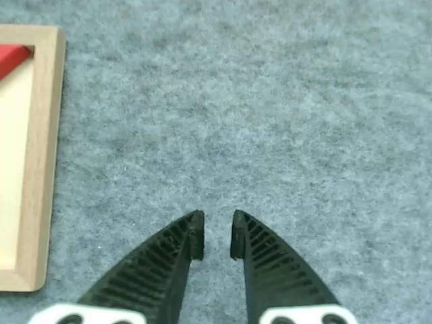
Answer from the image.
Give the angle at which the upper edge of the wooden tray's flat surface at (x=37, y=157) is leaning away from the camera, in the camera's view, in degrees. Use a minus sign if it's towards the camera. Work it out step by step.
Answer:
Normal (right, down, forward): x=-0.02, y=-0.09, z=-1.00
Result: 7
